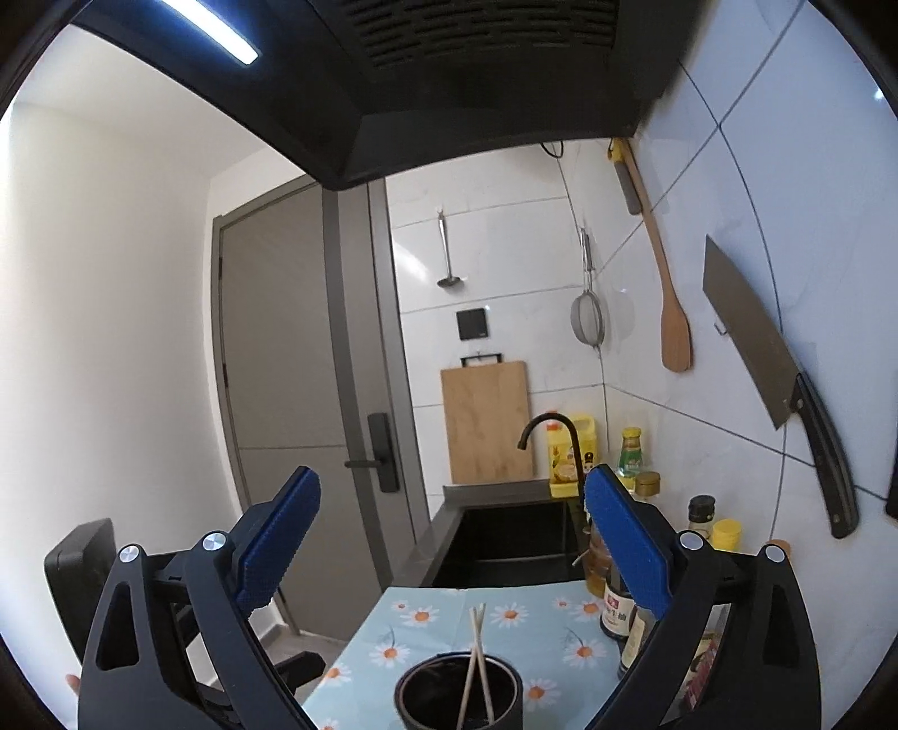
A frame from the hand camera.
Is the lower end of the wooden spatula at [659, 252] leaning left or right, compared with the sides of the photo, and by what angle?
14 deg right
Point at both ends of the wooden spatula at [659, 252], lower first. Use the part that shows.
[680, 372] and [620, 137]
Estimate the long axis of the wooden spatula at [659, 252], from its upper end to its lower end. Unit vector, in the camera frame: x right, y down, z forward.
x=0.14, y=0.99, z=-0.02
